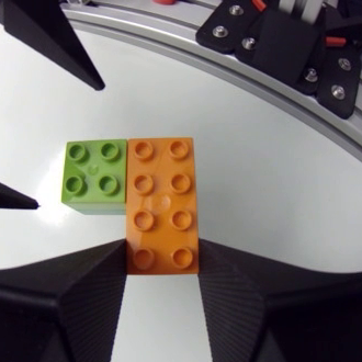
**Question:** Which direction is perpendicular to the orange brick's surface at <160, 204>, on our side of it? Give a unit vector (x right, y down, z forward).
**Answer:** x=0.04, y=-0.28, z=-0.96

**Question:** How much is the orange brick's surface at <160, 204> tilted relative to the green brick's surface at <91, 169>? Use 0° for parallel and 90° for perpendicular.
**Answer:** 1°

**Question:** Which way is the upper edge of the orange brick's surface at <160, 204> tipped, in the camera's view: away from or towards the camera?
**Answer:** away

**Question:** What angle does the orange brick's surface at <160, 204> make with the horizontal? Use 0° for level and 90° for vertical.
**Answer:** 7°

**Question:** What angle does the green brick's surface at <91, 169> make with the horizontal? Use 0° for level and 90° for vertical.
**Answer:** 9°

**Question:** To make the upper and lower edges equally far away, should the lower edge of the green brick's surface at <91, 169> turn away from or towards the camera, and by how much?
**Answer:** turn it 20° away from the camera

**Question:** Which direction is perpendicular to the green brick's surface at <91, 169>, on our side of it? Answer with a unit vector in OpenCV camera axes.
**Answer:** x=0.06, y=-0.28, z=-0.96

